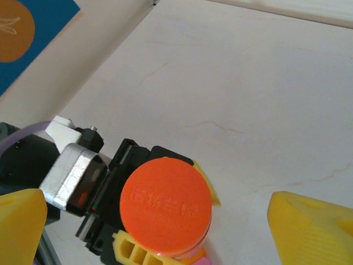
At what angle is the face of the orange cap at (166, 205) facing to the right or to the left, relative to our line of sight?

6° left

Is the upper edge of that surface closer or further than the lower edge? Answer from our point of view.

Further

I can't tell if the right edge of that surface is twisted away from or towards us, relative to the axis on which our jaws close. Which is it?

Towards

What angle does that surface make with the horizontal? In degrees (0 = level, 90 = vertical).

18°

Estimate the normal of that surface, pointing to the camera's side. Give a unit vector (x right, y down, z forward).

[-0.07, -0.49, -0.87]

